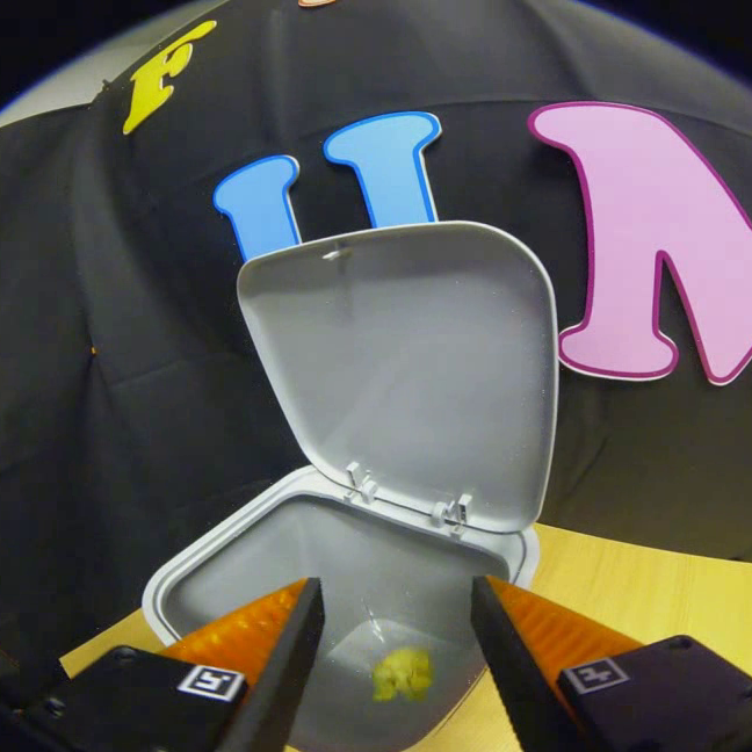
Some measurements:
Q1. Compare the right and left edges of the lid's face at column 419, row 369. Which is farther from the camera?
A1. left

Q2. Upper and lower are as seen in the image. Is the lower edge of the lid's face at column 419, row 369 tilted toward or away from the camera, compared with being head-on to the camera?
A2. away

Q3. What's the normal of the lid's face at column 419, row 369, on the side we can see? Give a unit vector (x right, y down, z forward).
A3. [-0.53, 0.49, -0.69]

